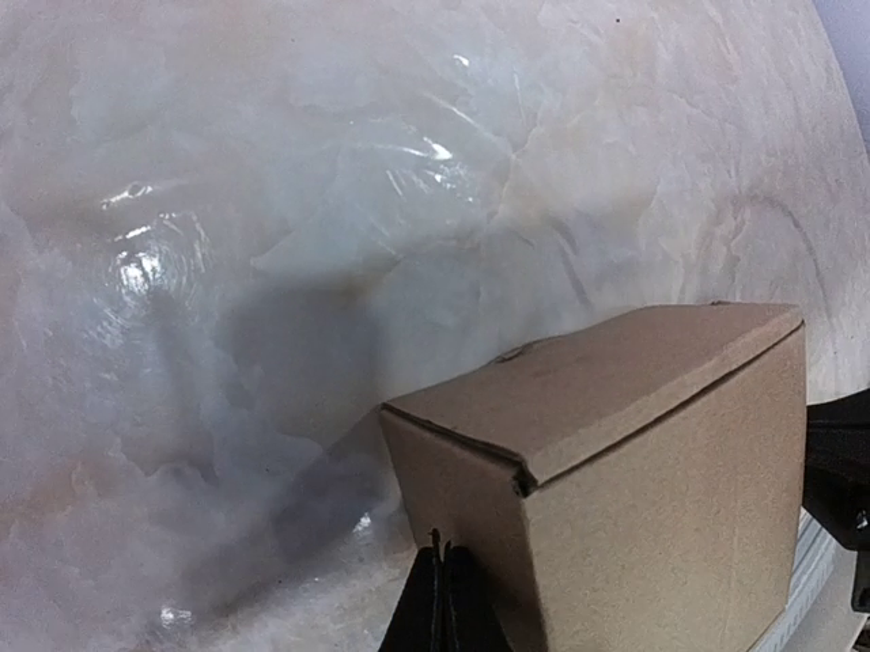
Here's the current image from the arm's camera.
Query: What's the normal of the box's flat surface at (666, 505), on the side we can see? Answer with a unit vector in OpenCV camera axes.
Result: (0.39, 0.02, -0.92)
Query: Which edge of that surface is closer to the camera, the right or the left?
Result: left
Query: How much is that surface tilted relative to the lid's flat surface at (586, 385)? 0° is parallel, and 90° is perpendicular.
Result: 89 degrees
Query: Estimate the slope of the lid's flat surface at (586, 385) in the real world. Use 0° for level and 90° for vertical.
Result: 88 degrees
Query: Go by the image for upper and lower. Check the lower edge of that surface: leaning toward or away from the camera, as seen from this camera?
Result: toward
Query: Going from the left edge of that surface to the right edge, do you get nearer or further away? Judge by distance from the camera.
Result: nearer
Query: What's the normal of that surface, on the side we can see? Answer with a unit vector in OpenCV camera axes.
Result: (-0.23, -0.96, -0.15)
